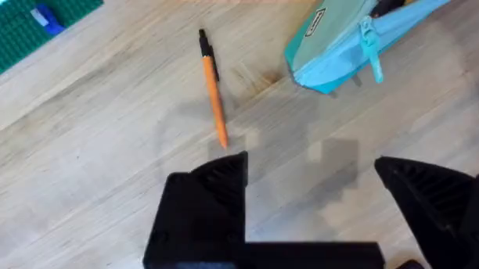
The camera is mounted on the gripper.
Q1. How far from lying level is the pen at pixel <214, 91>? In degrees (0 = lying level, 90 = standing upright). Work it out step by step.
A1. Ends: upper <202, 28>; lower <224, 148>
Axis, lower to upper (right, down, forward): (-0.17, -0.98, -0.03)
Up: (-0.01, 0.00, -1.00)
Result: 2 degrees

